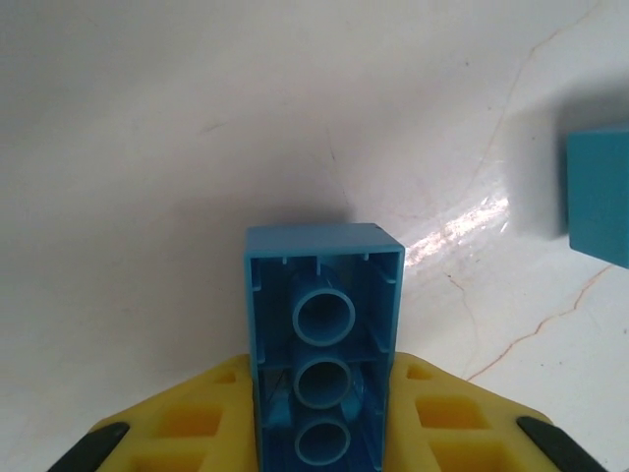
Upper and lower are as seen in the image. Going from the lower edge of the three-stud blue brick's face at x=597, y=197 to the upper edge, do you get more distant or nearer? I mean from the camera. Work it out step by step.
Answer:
Normal (right, down, forward): x=-0.98, y=0.18, z=-0.04
Result: Nearer.
